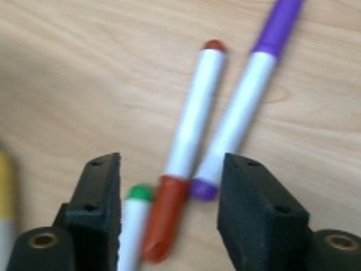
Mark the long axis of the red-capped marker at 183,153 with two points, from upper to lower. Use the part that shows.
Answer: 215,40 and 151,261
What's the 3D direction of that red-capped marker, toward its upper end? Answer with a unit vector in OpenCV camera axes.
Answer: [0.26, -0.91, 0.34]
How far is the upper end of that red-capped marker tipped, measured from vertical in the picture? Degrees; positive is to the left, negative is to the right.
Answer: -16
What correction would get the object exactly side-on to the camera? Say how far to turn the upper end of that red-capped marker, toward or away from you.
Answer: turn it 19° toward me
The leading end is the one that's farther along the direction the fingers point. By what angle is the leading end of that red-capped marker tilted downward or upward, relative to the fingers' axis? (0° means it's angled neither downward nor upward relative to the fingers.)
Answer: 59° up
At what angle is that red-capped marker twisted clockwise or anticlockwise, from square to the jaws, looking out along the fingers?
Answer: 20° clockwise
